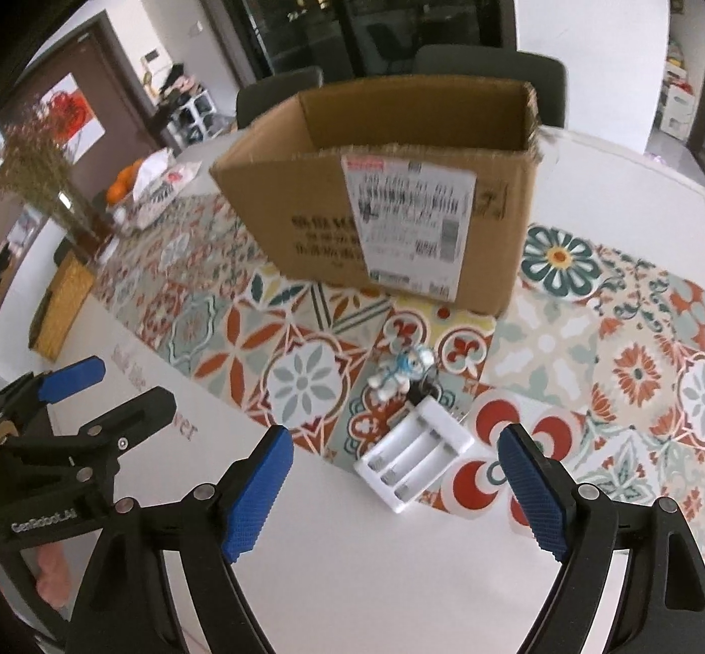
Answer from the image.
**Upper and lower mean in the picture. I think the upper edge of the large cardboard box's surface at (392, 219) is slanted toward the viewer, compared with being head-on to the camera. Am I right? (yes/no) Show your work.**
Normal (right, down, forward): [-0.37, 0.86, -0.35]
Result: yes

